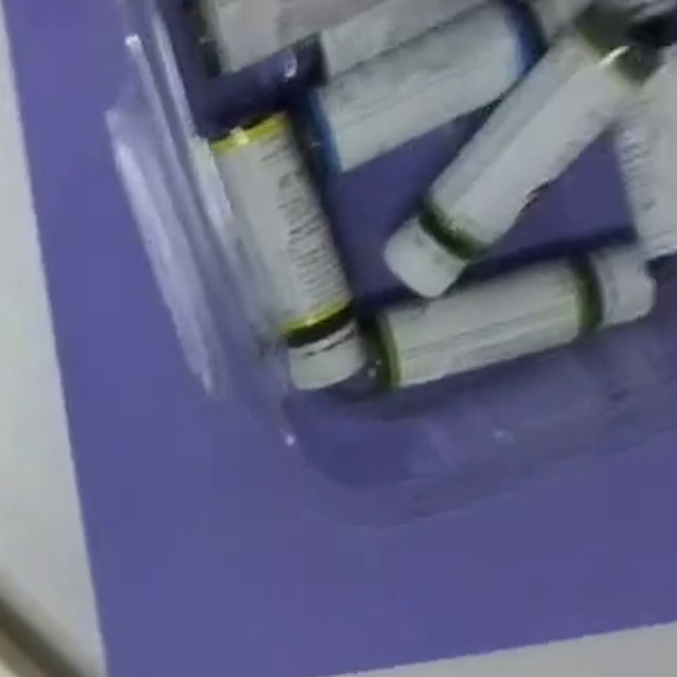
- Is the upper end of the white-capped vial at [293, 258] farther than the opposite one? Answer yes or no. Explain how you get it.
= Ends: upper [244, 124]; lower [341, 386]
Axis, lower to upper (right, down, forward): x=-0.34, y=-0.86, z=-0.37
Result: No.
